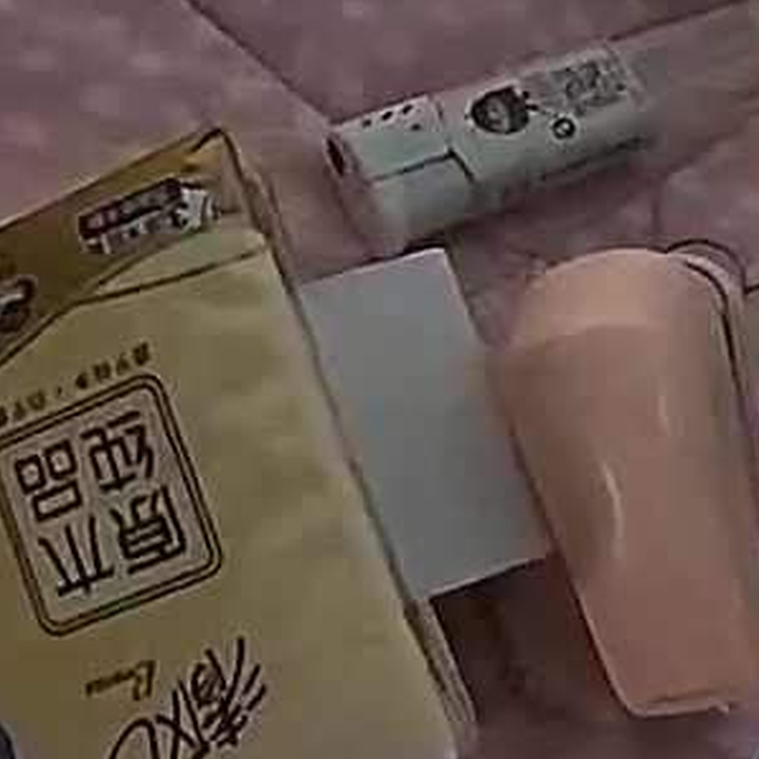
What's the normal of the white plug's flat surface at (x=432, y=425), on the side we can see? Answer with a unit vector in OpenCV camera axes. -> [0.28, -0.27, -0.92]
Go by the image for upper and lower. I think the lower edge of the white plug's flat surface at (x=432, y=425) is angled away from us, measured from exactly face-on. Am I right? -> No.
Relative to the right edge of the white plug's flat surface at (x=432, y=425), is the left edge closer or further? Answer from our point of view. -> Closer.
